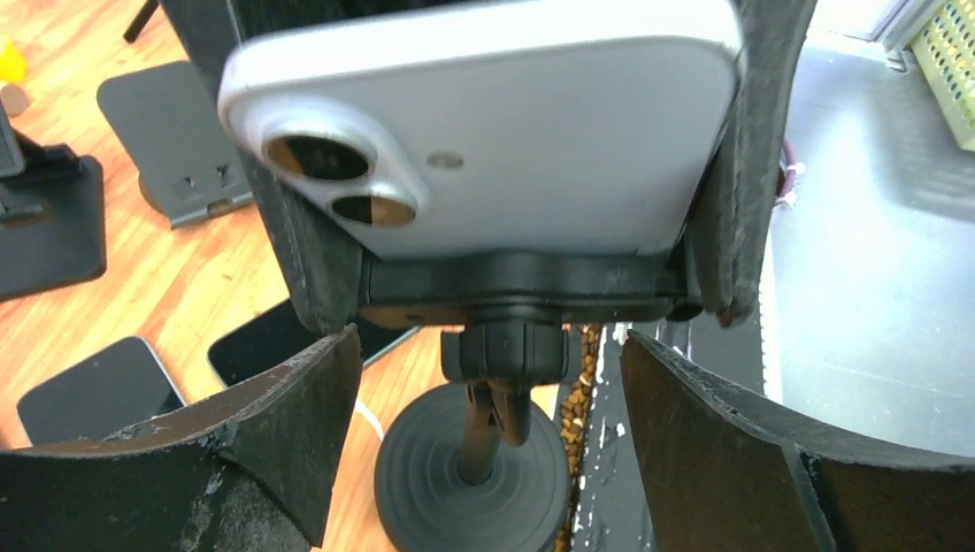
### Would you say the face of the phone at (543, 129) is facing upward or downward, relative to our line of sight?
Down

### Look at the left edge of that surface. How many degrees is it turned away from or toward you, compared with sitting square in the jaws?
Away by 1°

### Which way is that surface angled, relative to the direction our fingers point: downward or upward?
Down

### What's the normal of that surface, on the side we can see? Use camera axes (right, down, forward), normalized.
x=-0.04, y=0.94, z=-0.35

